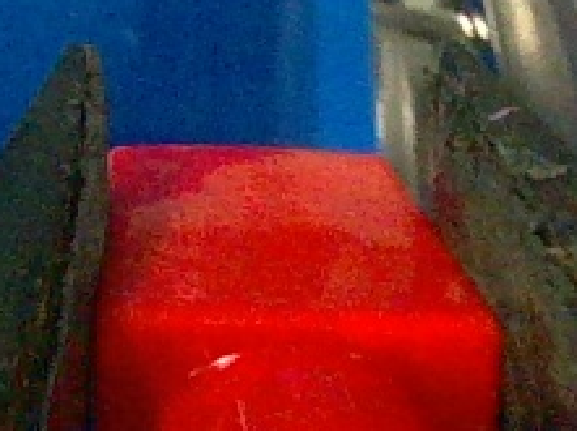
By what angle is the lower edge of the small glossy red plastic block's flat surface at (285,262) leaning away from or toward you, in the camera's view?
toward by 61°

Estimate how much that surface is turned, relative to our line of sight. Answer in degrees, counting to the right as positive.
7

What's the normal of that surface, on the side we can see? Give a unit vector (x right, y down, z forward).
[0.06, -0.89, -0.46]

